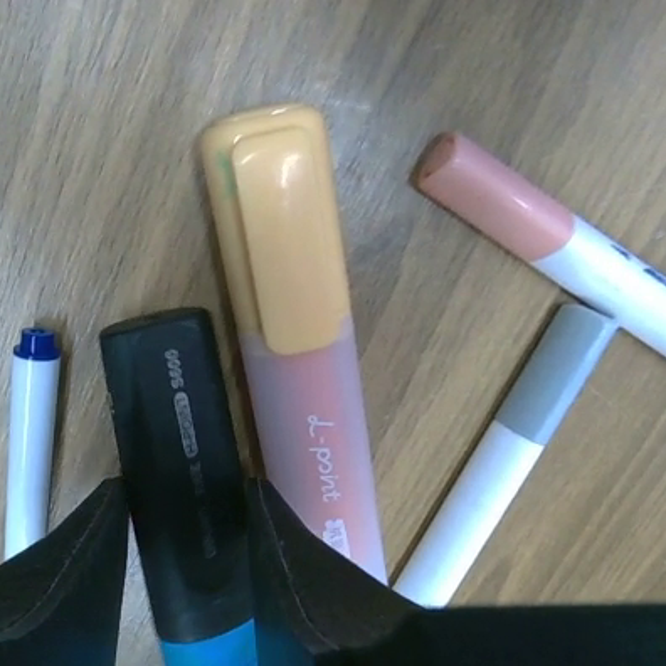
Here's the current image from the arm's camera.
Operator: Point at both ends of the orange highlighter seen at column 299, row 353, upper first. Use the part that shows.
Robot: column 249, row 110 and column 346, row 588
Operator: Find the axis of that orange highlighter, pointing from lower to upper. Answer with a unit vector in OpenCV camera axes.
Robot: (-0.17, -0.93, -0.32)
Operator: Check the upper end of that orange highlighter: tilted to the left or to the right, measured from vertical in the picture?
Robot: Left.
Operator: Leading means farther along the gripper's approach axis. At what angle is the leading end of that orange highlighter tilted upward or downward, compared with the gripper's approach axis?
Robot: Up by 63 deg.
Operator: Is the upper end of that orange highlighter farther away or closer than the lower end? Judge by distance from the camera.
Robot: Closer.
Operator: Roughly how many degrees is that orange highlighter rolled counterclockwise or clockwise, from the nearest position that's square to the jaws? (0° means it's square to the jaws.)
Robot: CCW by 15 deg.
